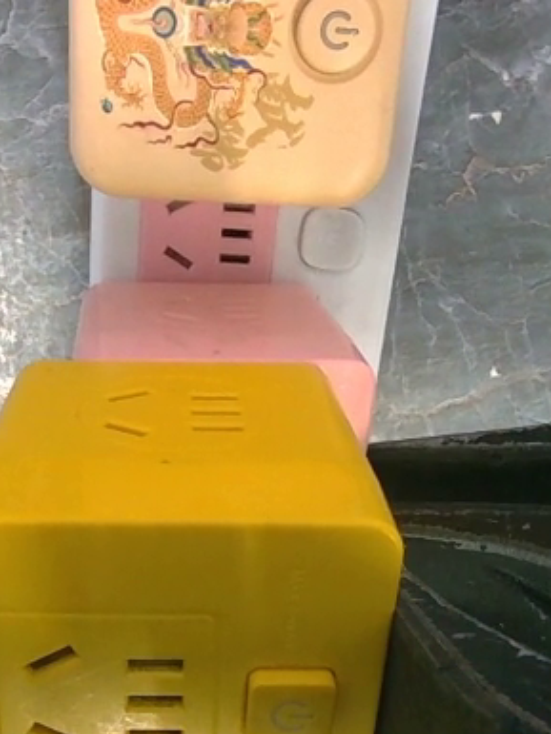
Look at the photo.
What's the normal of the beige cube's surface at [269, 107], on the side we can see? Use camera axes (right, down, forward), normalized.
x=0.14, y=0.34, z=-0.93
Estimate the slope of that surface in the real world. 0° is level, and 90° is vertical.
2°
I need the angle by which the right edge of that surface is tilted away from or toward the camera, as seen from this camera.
8° away from the camera
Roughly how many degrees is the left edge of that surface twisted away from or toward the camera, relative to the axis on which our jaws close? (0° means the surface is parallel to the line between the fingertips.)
2° toward the camera
